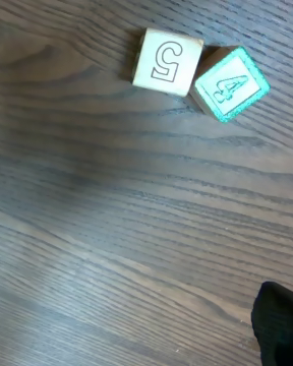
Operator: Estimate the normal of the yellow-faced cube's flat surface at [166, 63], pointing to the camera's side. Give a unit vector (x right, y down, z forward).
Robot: [0.09, 0.40, -0.91]
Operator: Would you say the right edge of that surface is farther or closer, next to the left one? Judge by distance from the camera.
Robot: Farther
